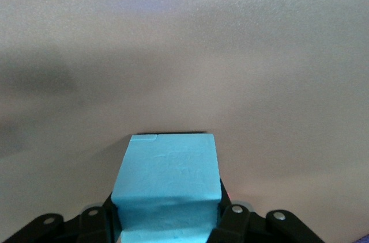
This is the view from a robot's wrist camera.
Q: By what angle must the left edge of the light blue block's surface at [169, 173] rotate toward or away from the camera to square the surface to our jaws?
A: turn it away from the camera by 3°
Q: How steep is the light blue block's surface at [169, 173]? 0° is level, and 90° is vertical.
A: 81°
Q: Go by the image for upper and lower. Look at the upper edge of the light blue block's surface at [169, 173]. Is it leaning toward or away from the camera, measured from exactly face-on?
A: away
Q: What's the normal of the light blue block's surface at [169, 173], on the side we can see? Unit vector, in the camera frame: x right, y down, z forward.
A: [0.03, -0.84, -0.54]
